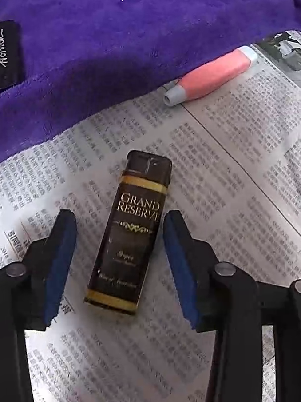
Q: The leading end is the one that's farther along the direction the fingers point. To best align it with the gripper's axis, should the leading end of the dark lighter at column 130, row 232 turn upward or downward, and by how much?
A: Turn it down by 48 deg.
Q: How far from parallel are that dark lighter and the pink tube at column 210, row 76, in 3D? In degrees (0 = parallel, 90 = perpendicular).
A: 40 deg.
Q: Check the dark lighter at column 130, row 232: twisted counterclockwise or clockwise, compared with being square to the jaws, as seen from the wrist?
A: CW.
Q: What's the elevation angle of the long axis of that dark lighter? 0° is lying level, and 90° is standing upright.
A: 3 deg.
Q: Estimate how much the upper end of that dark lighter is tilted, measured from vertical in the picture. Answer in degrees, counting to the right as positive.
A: 15
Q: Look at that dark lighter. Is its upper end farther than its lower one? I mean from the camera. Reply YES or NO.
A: YES
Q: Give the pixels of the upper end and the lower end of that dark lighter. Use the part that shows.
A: column 151, row 153 and column 108, row 309
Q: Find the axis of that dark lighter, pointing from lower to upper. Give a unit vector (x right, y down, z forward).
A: (0.23, -0.93, 0.29)
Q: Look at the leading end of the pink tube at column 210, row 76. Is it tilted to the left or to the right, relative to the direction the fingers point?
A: Right.
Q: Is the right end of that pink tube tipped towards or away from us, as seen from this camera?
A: Away.
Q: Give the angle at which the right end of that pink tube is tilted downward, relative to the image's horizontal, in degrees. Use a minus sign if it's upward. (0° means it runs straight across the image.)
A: -30
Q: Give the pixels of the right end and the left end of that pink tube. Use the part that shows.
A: column 255, row 51 and column 165, row 102
